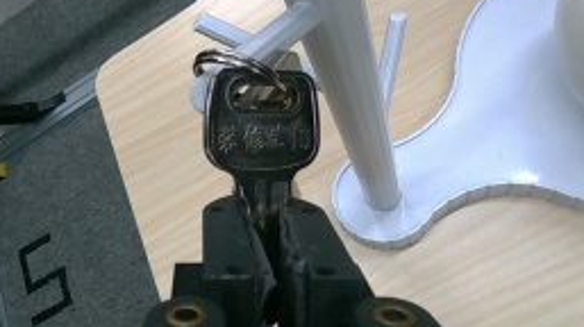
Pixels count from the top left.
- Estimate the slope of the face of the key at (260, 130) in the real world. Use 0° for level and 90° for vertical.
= 32°
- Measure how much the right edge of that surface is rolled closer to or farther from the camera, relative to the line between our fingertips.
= farther by 2°
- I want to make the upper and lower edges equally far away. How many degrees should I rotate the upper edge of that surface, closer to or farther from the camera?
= turn it closer to the camera by 5°
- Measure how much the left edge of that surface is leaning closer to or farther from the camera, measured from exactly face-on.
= closer by 7°
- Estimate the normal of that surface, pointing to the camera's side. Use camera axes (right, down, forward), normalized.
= x=0.18, y=-0.03, z=-0.98
